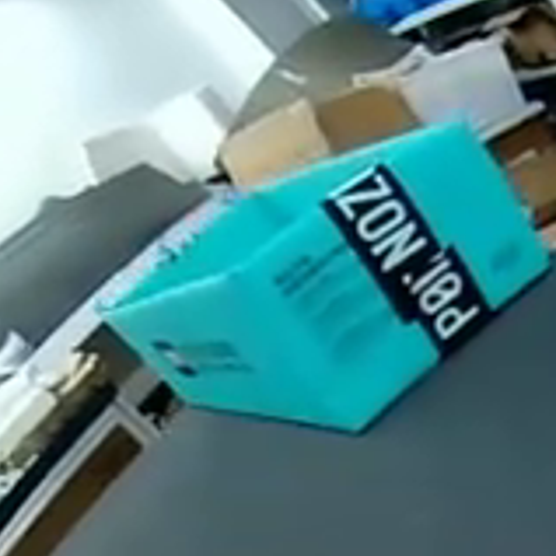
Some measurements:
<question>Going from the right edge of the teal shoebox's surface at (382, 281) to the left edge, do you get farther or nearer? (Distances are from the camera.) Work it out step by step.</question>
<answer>Normal (right, down, forward): [0.43, -0.08, -0.90]
Result: Nearer</answer>
